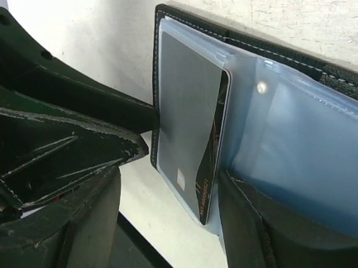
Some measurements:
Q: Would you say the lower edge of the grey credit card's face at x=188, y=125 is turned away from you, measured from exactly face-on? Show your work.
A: Normal (right, down, forward): (-0.87, 0.23, -0.44)
Result: yes
